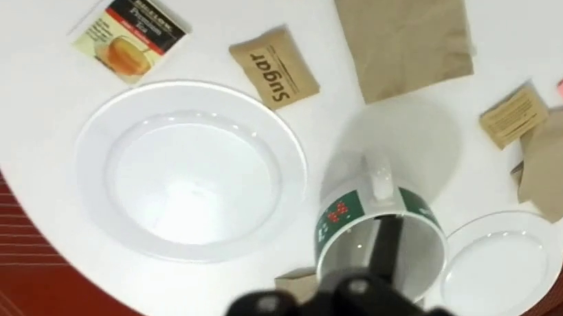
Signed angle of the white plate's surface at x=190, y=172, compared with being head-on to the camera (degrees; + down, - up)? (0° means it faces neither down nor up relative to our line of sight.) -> 30
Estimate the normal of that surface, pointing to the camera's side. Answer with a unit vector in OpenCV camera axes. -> x=0.01, y=0.47, z=-0.88
